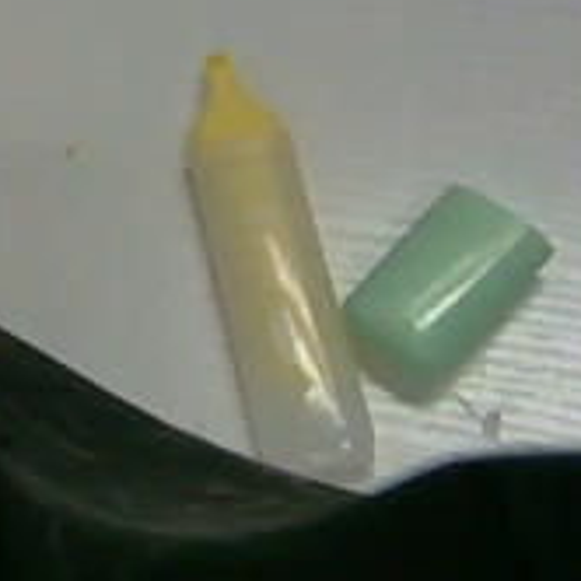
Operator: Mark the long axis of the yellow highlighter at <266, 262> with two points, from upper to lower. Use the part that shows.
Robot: <208, 55> and <326, 484>
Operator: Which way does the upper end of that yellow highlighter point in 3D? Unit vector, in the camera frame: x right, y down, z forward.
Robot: (-0.21, -0.93, 0.30)
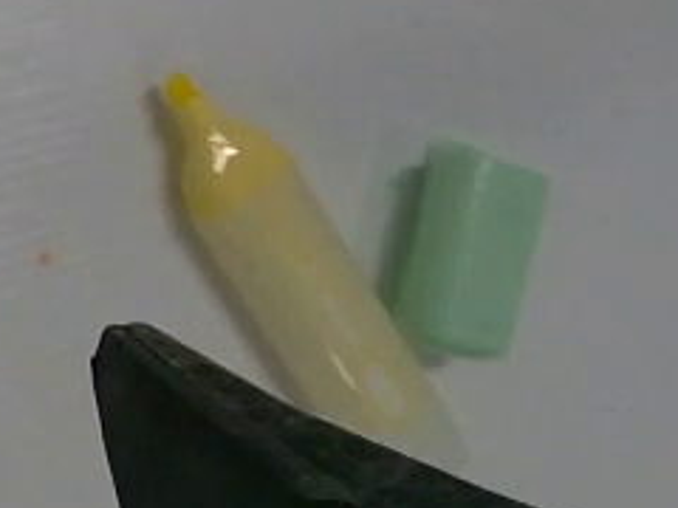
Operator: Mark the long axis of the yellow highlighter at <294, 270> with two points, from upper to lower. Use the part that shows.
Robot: <172, 77> and <427, 482>
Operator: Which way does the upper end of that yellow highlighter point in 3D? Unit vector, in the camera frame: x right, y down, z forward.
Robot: (-0.46, -0.80, -0.39)
